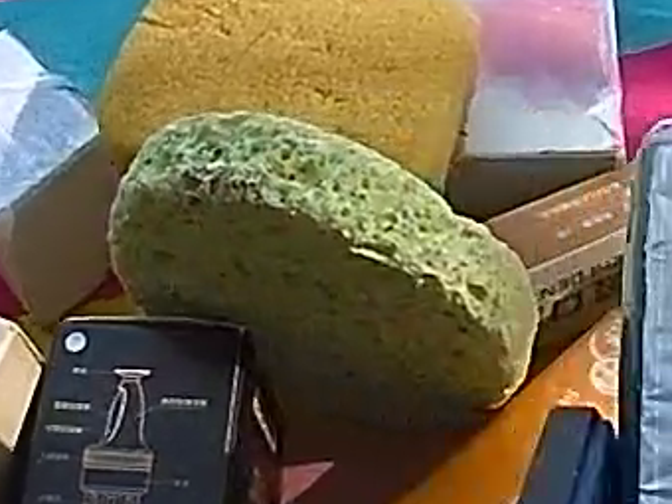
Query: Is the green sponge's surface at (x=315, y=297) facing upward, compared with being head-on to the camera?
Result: no
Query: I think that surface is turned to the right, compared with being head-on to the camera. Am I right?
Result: no
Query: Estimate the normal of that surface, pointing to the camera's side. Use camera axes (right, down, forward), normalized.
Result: [-0.36, 0.77, -0.53]
